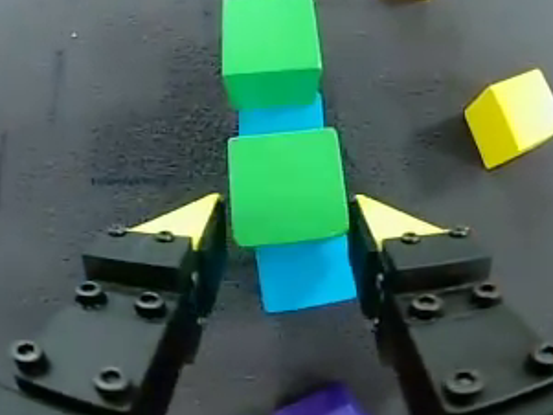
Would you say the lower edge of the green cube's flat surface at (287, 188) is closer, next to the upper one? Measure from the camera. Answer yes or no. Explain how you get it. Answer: Normal (right, down, forward): (-0.03, -0.11, -0.99)
Result: Yes.
